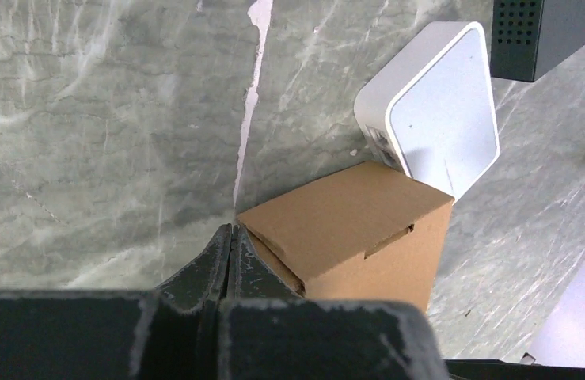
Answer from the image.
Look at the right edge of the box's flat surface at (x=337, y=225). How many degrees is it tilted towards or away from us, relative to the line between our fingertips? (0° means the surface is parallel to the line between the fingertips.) towards by 7 degrees
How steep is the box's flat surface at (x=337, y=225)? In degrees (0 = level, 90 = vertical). 88 degrees
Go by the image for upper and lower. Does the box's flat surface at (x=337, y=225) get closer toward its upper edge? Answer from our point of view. nope
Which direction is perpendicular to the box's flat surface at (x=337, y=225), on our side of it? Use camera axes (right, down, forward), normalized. [-0.04, -0.84, -0.54]
